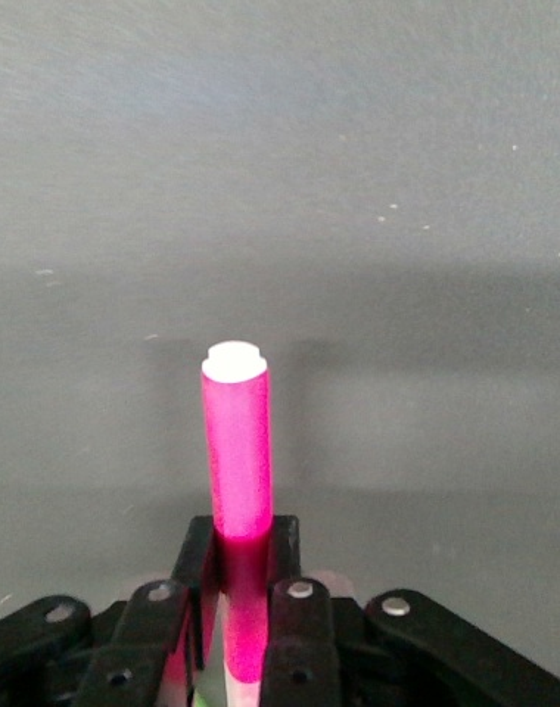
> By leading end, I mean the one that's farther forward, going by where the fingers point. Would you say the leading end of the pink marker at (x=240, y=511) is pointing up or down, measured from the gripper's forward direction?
Down.
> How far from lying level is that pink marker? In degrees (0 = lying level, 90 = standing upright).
1°.
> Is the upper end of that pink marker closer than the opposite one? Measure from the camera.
Yes.
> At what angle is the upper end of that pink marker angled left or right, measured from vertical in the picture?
Left by 2°.
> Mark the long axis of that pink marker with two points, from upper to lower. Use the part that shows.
(x=233, y=342) and (x=248, y=706)
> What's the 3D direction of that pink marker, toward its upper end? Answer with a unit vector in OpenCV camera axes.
[-0.01, -0.95, -0.32]
